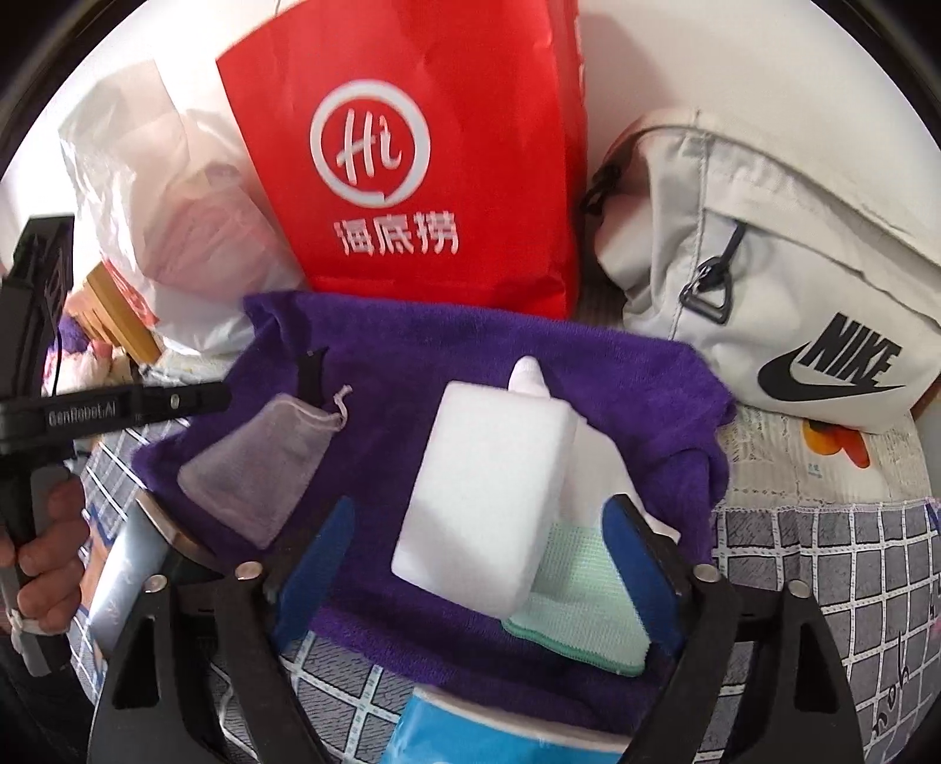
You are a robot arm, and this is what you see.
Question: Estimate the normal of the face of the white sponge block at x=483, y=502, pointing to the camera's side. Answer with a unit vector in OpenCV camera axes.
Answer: (-0.37, -0.22, -0.90)

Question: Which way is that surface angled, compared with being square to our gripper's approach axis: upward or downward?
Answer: up

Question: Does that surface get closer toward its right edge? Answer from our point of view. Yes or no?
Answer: yes

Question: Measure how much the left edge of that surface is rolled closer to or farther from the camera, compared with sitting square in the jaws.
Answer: 21° farther

